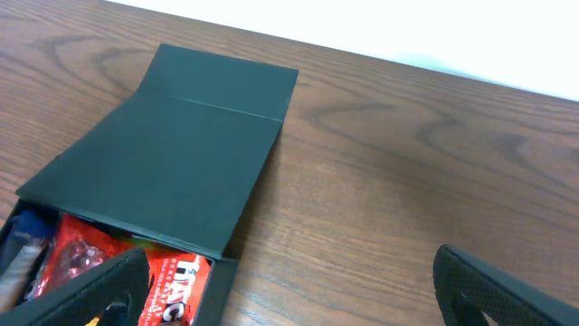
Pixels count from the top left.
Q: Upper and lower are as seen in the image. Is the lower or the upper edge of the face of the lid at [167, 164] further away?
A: upper
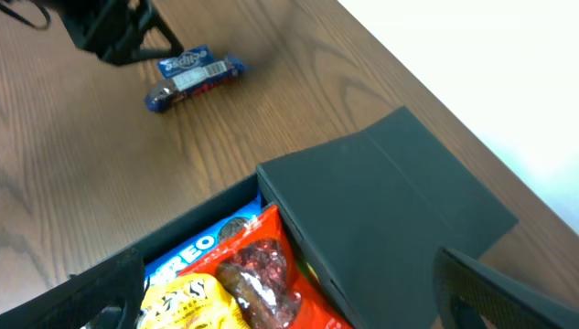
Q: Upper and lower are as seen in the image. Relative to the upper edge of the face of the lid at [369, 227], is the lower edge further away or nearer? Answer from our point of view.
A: nearer
